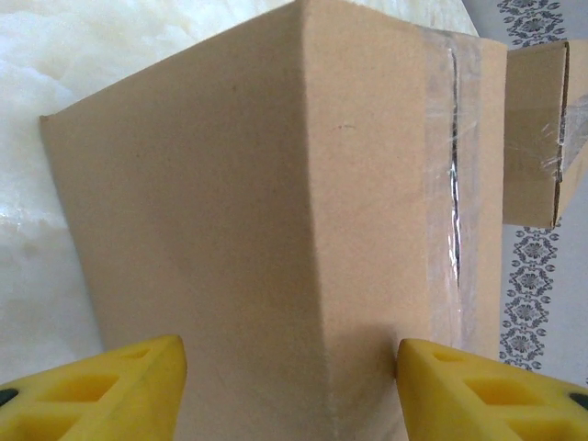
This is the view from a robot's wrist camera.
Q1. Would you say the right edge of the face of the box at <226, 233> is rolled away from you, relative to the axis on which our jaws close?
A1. No.

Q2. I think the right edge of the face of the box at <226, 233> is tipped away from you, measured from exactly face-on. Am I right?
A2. No.

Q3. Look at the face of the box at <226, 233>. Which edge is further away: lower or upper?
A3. The lower edge.

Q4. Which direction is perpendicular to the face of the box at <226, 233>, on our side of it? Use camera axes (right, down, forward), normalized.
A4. (-0.67, 0.23, -0.71)

